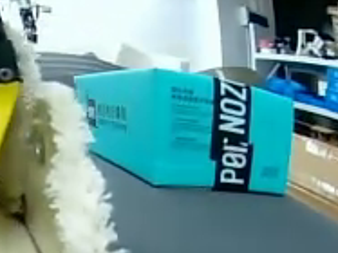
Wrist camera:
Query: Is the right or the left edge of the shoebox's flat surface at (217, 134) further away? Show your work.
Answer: Normal (right, down, forward): (0.46, 0.12, -0.88)
Result: right
